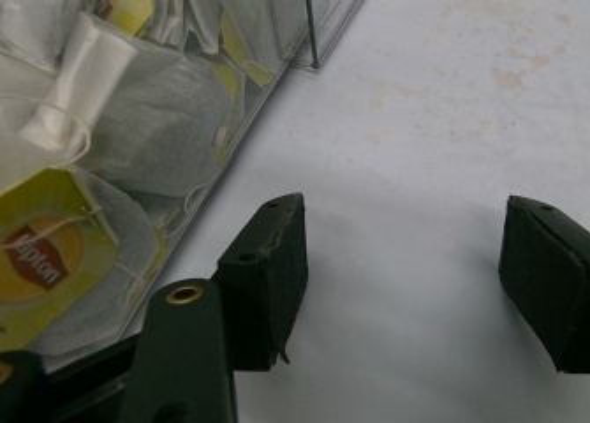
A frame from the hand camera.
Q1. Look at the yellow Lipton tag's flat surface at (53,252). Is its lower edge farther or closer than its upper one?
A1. farther

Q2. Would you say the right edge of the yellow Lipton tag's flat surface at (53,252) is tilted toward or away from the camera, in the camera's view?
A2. away from the camera

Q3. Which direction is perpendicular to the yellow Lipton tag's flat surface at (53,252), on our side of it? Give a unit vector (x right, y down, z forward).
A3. x=0.87, y=0.30, z=-0.39

